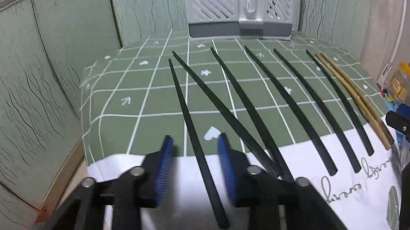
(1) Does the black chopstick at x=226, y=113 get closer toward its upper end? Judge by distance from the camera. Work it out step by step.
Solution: Ends: upper x=172, y=51; lower x=278, y=177
Axis, lower to upper (right, down, forward): x=-0.44, y=-0.63, z=0.64
Result: Nope
